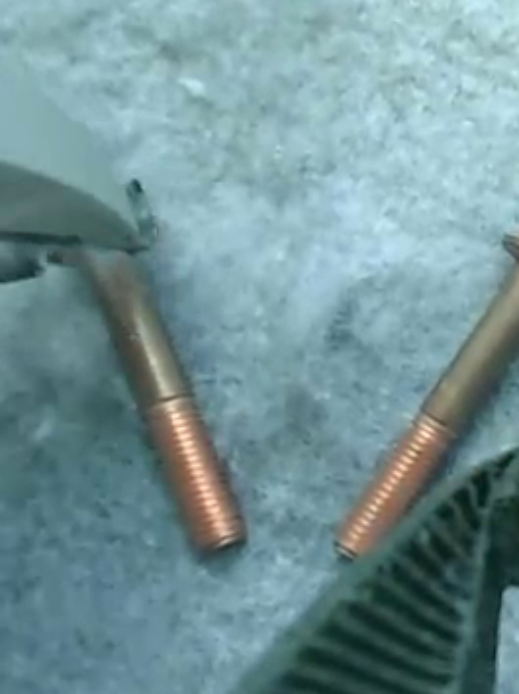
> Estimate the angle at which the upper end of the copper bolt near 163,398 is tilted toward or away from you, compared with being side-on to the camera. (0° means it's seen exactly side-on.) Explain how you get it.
Ends: upper 101,243; lower 223,549
Axis, lower to upper (right, down, forward): x=-0.35, y=-0.90, z=0.26
Result: Away from me by 14 degrees
